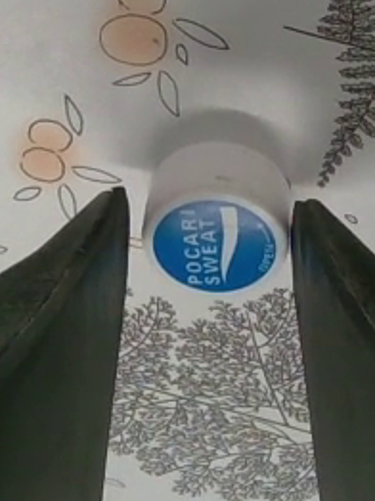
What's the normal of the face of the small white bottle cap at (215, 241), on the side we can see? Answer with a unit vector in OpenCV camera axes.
(-0.06, 0.52, -0.85)

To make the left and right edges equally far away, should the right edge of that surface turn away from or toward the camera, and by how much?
turn it 2 deg away from the camera

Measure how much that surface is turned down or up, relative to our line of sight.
31 deg down

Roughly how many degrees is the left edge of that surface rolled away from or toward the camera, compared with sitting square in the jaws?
1 deg away from the camera

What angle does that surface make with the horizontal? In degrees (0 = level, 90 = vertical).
12 deg

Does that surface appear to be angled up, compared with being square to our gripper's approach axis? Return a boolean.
true

